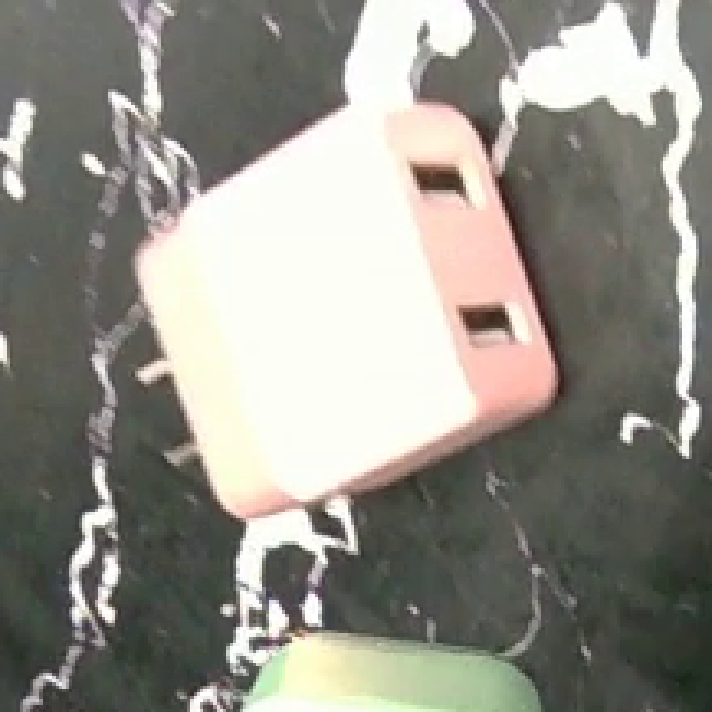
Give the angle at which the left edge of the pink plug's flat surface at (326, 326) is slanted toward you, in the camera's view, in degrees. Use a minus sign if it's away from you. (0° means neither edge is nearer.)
-35
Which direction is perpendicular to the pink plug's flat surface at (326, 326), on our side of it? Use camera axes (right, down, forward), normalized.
(-0.56, 0.10, -0.82)
